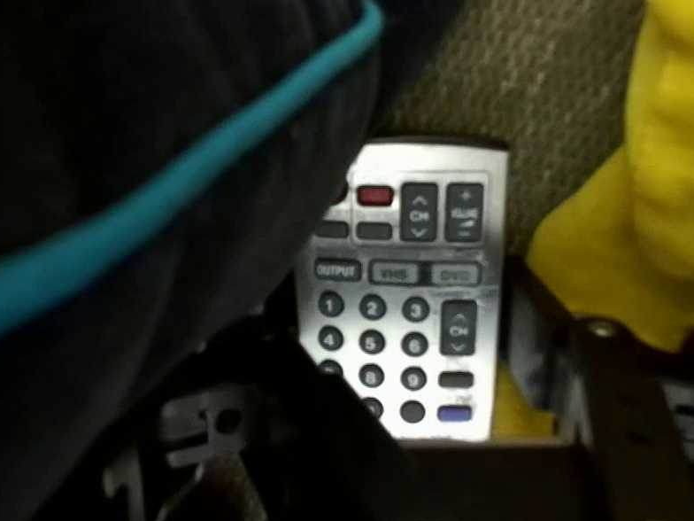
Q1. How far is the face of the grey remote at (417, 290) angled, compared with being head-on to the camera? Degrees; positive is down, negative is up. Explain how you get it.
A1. Normal (right, down, forward): x=0.01, y=0.27, z=-0.96
Result: 18

